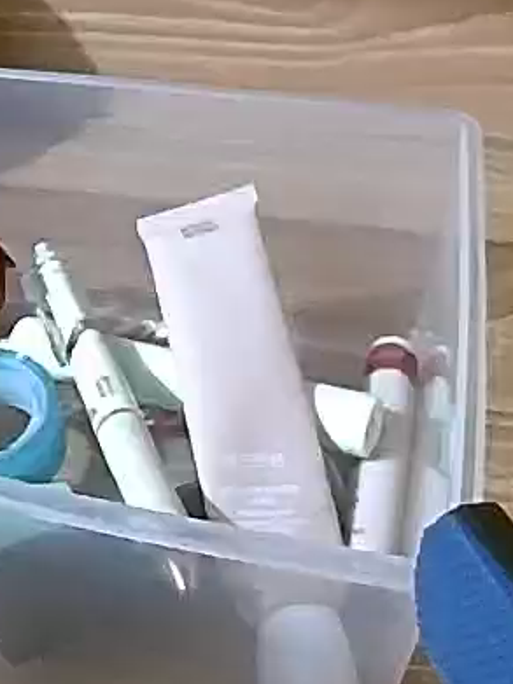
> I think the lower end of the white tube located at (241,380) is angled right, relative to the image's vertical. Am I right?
Yes
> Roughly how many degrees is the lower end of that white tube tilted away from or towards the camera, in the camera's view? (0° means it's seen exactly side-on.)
Towards the camera by 30°
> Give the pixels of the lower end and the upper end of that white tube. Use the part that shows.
(285,560) and (193,201)
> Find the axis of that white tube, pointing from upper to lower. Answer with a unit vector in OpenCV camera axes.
[0.24, 0.82, -0.51]
